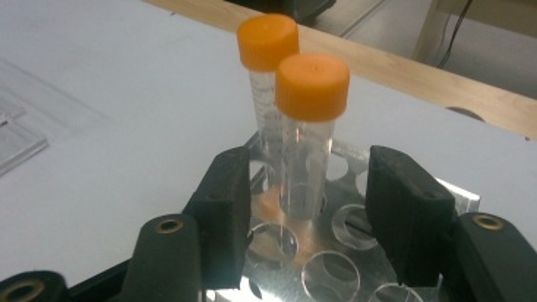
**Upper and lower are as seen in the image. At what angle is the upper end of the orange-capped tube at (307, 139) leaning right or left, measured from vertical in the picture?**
6° right

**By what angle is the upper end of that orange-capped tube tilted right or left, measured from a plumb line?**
0°

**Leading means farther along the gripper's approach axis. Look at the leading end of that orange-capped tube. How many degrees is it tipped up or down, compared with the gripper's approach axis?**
59° down

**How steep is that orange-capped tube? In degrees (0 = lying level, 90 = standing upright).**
88°

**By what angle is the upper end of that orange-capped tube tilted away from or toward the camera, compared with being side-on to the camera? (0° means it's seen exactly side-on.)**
45° toward

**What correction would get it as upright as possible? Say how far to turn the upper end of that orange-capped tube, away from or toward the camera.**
turn it 2° toward the camera

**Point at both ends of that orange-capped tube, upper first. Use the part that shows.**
(316, 55) and (298, 217)

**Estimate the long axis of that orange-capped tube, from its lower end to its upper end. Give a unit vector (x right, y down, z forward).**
(-0.01, -0.71, -0.70)

